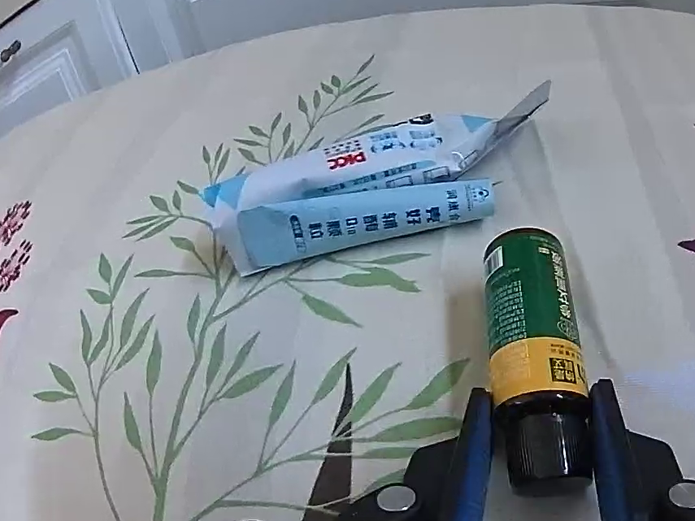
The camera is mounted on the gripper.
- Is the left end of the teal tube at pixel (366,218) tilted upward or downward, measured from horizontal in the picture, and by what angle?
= 12° down
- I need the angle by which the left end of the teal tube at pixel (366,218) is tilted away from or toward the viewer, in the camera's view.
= 8° away
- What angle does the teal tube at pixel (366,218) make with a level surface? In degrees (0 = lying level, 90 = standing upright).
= 1°
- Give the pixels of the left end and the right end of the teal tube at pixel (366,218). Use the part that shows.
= (241,246) and (492,194)
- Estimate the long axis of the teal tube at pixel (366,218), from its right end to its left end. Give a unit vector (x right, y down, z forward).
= (-0.96, 0.19, 0.19)
